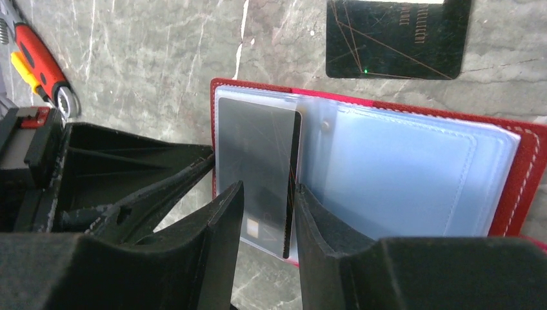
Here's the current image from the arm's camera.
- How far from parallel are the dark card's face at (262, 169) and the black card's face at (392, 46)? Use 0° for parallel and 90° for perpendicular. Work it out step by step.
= Normal (right, down, forward): (-0.55, 0.27, -0.79)
Other normal: (-0.59, 0.27, -0.76)
Result: 2 degrees.
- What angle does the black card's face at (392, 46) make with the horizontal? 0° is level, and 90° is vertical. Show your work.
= Normal (right, down, forward): (-0.59, 0.27, -0.76)
Up: (-0.59, 0.24, -0.77)
Result: 2 degrees.
